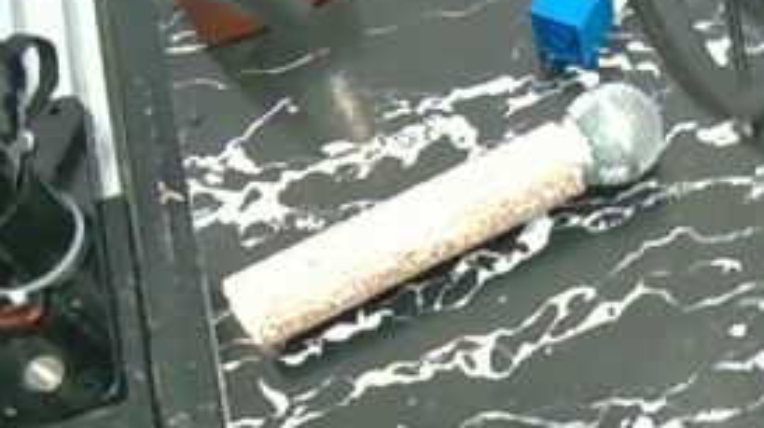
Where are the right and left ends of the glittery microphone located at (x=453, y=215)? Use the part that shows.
(x=660, y=112) and (x=239, y=322)
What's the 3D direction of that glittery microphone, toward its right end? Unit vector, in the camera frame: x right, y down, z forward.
x=0.89, y=-0.46, z=-0.03
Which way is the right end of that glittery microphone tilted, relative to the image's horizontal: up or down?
Up.
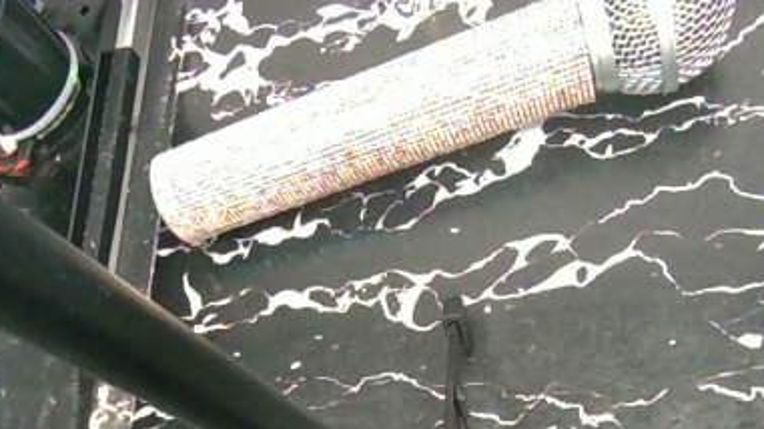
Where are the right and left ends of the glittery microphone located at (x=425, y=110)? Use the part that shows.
(x=733, y=8) and (x=155, y=202)
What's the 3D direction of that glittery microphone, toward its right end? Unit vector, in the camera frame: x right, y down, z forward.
x=0.93, y=-0.26, z=-0.25
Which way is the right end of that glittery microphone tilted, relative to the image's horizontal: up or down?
Up.
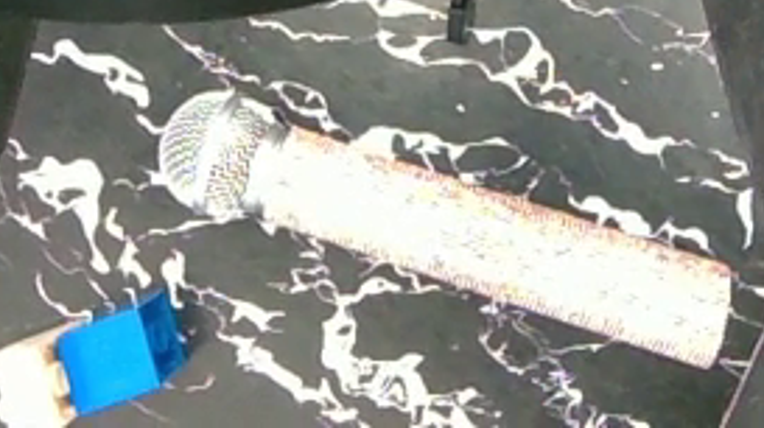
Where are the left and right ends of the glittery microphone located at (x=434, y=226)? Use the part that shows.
(x=162, y=135) and (x=726, y=323)
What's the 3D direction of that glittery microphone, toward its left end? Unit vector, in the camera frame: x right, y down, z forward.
x=-0.95, y=-0.30, z=0.08
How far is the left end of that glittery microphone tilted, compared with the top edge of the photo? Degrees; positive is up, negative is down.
18
